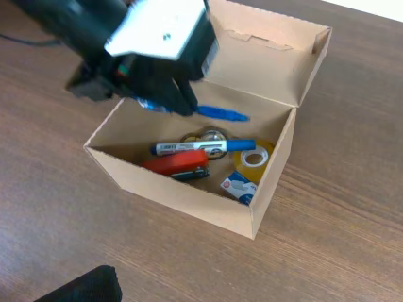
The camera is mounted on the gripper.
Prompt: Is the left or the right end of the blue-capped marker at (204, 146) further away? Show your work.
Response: Ends: left (150, 148); right (255, 144)
Axis, right to left (right, down, forward): (-0.98, 0.04, 0.18)
Result: Left.

